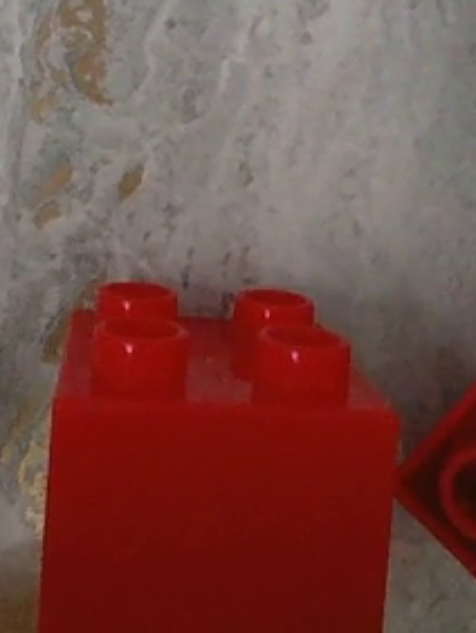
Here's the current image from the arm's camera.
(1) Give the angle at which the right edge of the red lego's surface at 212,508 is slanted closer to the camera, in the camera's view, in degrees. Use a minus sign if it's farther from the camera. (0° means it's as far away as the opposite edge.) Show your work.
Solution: Normal (right, down, forward): x=0.13, y=0.24, z=-0.96
Result: -6
